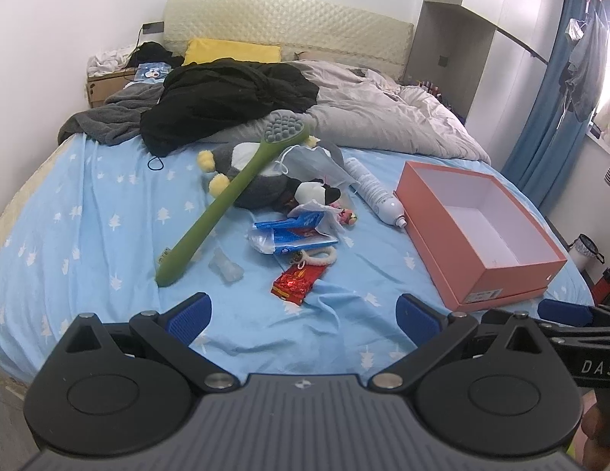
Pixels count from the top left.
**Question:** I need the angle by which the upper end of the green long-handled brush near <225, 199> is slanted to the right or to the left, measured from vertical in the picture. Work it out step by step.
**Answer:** Ends: upper <298, 117>; lower <159, 285>
Result: right by 40°

